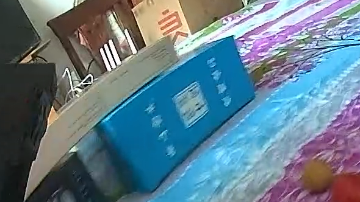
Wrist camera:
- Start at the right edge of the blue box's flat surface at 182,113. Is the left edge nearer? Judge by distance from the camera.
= yes
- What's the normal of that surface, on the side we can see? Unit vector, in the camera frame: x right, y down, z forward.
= x=0.53, y=-0.13, z=-0.84
